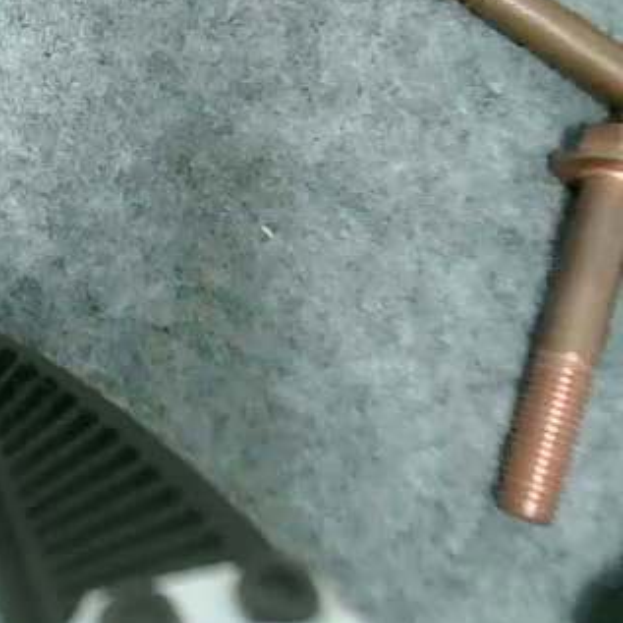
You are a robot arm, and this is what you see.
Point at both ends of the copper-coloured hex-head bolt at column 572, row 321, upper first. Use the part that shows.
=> column 616, row 122 and column 526, row 520
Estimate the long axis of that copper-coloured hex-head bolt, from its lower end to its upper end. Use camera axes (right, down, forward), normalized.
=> x=0.29, y=-0.94, z=0.21
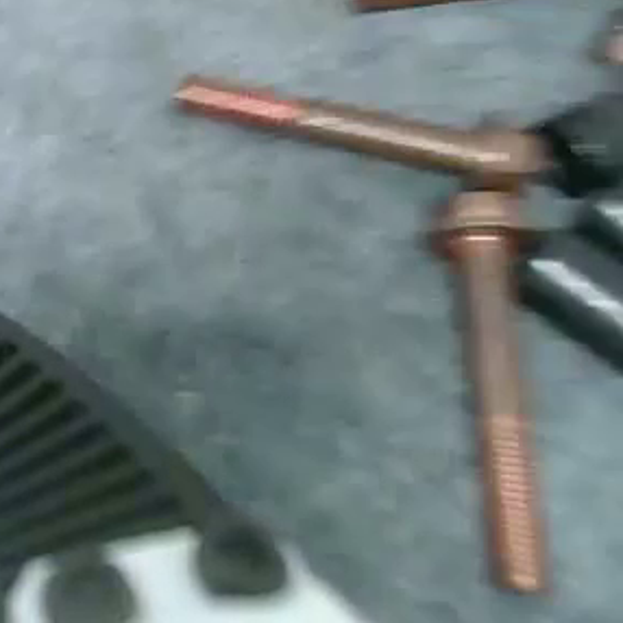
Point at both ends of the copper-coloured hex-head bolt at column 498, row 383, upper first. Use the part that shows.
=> column 475, row 192 and column 521, row 591
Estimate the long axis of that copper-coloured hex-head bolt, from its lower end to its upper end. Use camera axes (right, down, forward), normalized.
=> x=0.00, y=-0.95, z=0.30
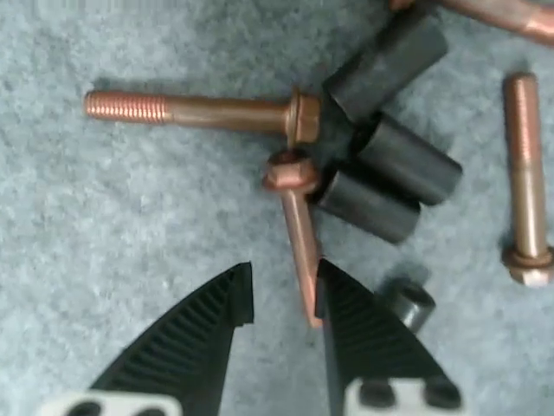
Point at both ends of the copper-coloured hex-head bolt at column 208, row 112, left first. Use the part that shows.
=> column 84, row 103 and column 319, row 120
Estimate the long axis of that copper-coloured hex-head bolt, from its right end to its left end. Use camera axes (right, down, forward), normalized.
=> x=-0.99, y=-0.09, z=0.06
